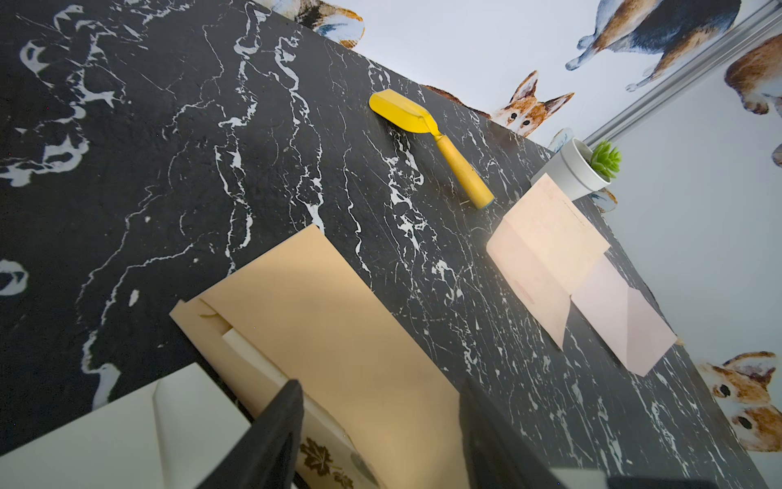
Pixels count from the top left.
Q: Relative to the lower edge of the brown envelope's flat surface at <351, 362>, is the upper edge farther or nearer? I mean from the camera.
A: Farther.
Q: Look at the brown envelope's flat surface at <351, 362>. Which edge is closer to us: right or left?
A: Left.
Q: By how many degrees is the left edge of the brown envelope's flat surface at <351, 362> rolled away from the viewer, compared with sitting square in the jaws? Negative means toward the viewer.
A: -30
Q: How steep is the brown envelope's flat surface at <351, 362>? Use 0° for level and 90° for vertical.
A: 1 degree.
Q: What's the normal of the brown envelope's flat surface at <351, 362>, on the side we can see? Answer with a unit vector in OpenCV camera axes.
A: (0.53, -0.47, -0.71)
